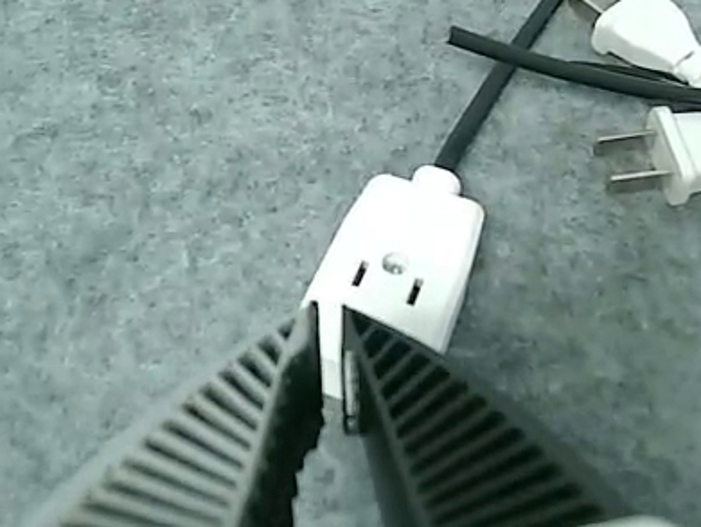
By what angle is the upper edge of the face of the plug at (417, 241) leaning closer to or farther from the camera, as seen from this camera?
Farther by 36°
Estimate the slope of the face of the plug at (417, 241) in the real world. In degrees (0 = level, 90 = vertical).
9°
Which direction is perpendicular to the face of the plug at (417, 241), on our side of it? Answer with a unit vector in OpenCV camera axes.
x=0.01, y=-0.56, z=-0.83
